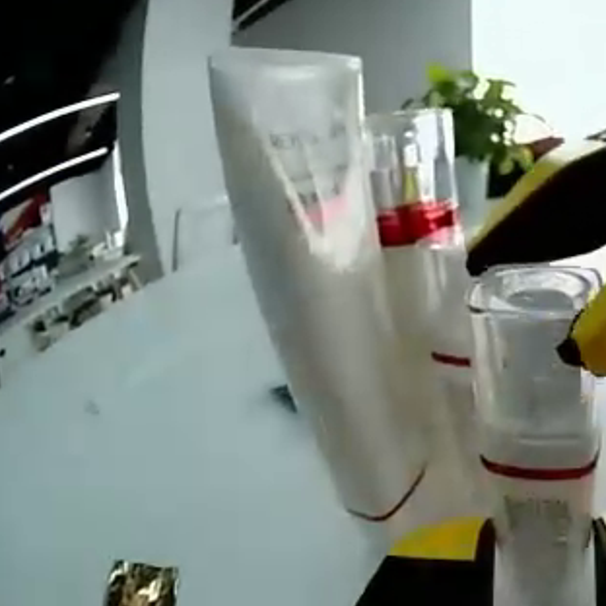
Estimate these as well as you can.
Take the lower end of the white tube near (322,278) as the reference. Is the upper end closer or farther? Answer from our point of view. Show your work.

Ends: upper (285,34); lower (405,513)
Axis, lower to upper (right, down, forward): (-0.29, -0.93, -0.22)
Result: closer

